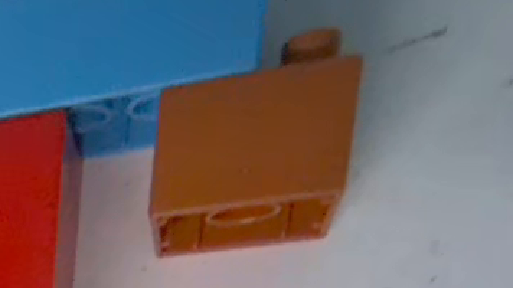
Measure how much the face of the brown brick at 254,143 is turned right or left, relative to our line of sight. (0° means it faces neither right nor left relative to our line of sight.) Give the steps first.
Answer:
Normal (right, down, forward): x=0.06, y=-0.27, z=-0.96
Result: 3° right.
